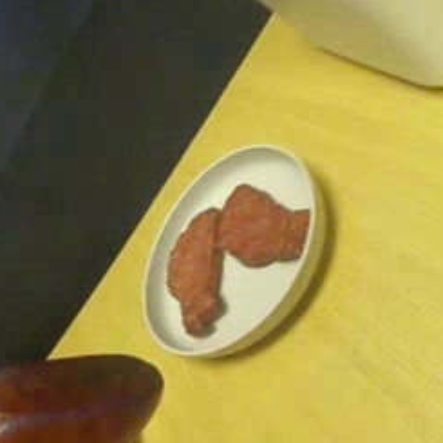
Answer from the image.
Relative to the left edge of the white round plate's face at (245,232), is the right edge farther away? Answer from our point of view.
No.
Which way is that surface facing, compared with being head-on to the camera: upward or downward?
Up.
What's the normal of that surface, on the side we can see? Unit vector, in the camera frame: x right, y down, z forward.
(-0.73, -0.39, -0.57)
